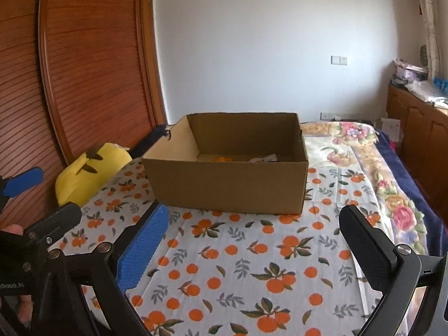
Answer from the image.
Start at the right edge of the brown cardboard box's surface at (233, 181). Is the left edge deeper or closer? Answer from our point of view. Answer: Deeper.
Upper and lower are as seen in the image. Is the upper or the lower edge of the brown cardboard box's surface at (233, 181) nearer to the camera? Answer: Upper.
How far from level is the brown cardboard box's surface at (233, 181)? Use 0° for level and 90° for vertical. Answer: 88 deg.
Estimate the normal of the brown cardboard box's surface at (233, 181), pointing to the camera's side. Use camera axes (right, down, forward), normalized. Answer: (-0.21, 0.59, -0.78)
